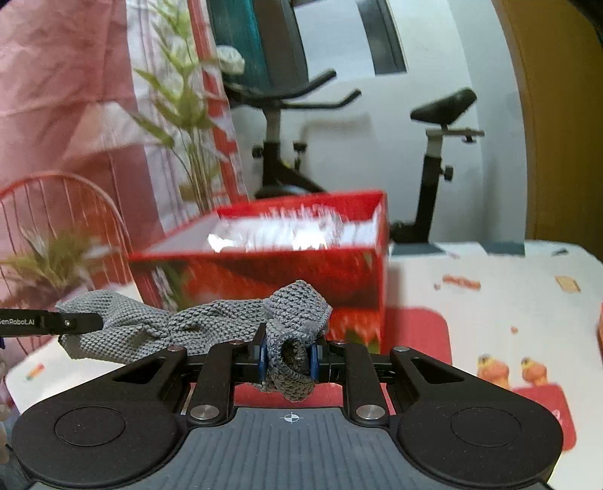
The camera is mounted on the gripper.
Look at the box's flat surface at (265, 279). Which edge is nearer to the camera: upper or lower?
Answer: upper
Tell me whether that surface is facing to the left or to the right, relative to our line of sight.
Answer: left
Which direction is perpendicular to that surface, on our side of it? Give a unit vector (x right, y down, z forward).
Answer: [-0.31, 0.37, -0.88]
